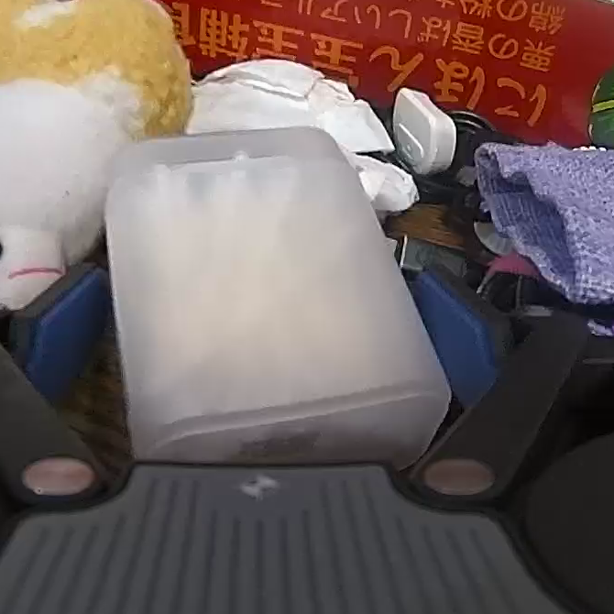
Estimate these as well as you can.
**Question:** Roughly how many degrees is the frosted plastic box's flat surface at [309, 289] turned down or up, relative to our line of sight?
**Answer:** 36° up.

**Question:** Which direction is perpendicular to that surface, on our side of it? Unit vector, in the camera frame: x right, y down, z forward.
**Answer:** (0.00, -0.57, -0.82)

